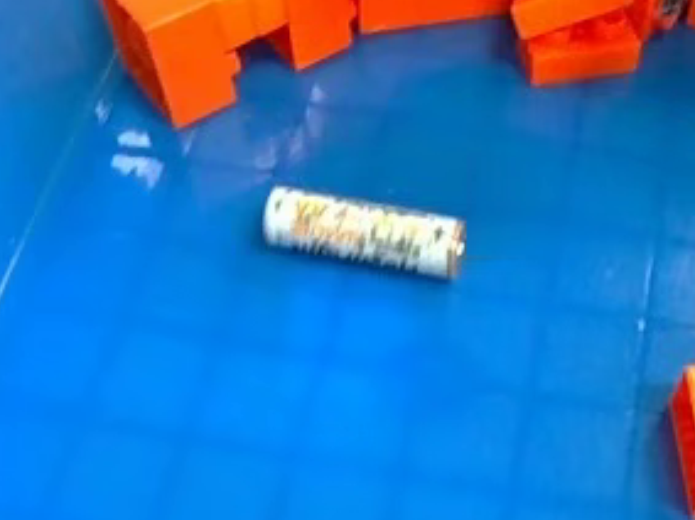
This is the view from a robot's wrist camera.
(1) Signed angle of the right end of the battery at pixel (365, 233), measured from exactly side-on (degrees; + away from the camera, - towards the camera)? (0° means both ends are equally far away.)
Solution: -13
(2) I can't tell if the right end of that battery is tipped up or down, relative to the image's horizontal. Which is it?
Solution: down
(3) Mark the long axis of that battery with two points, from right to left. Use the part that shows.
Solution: (463, 252) and (264, 214)
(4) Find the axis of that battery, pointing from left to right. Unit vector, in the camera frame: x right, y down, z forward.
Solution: [0.96, 0.17, -0.24]
